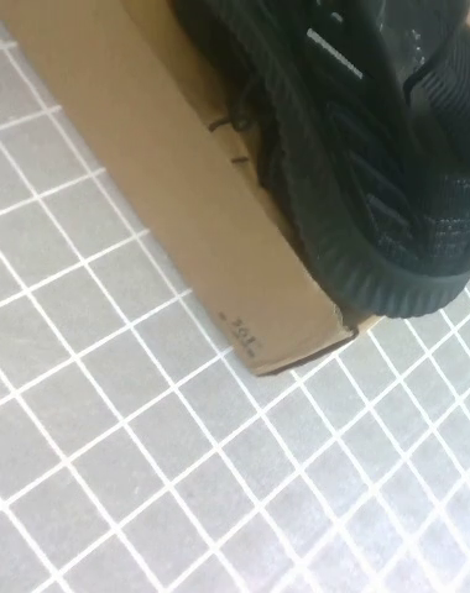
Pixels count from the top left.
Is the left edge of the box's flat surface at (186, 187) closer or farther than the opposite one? Farther
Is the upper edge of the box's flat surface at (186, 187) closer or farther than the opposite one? Closer
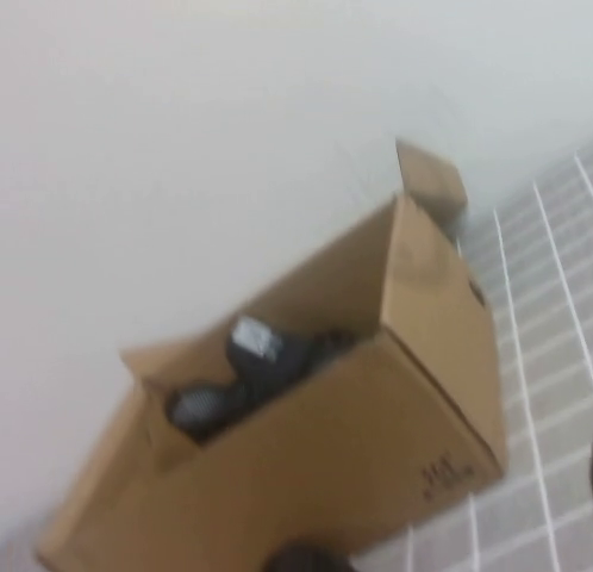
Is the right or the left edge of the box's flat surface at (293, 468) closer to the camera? The right edge
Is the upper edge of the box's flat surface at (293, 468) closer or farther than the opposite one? Closer
